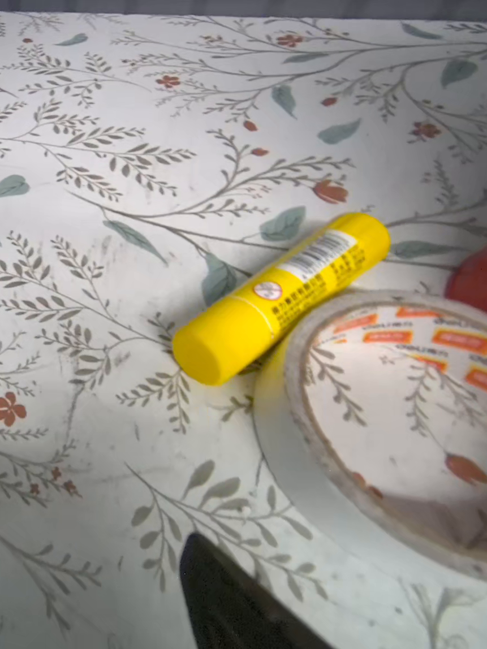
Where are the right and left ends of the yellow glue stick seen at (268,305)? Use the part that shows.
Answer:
(377,219) and (184,372)
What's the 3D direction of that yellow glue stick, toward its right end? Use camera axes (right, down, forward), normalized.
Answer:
x=0.60, y=-0.53, z=0.60
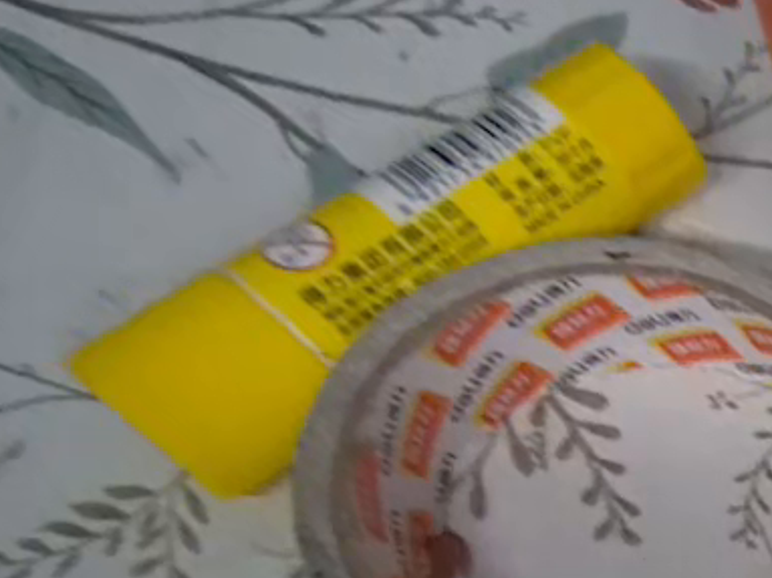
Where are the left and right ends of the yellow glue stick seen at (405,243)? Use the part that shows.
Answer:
(115,415) and (659,91)
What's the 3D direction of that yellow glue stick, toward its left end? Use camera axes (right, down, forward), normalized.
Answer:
x=-0.78, y=0.61, z=-0.15
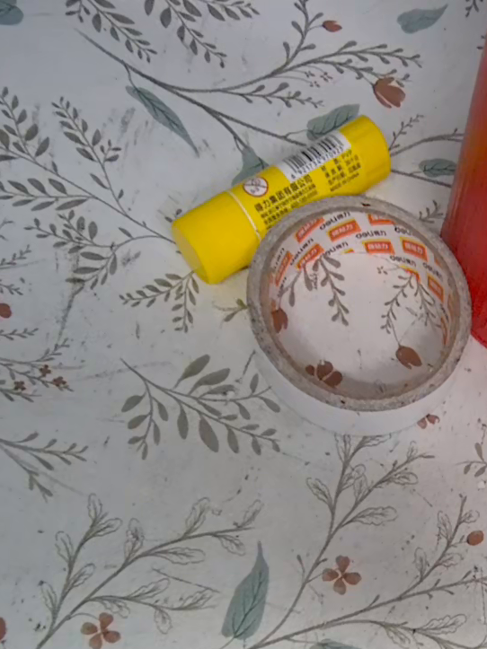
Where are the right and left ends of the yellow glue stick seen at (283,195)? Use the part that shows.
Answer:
(382,133) and (184,256)
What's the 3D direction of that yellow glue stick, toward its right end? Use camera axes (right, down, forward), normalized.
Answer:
x=0.80, y=-0.55, z=0.23
